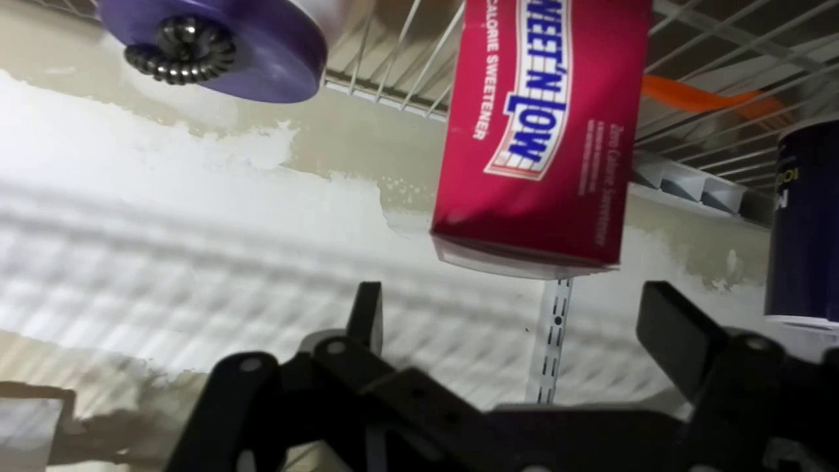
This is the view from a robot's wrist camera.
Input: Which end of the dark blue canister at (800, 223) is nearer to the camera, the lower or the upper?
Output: lower
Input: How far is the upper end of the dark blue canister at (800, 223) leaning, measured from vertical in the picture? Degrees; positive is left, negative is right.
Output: -4
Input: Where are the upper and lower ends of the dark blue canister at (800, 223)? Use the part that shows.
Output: (808, 117) and (792, 326)
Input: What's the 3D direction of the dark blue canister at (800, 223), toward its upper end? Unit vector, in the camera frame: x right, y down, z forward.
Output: (0.18, -0.97, 0.14)
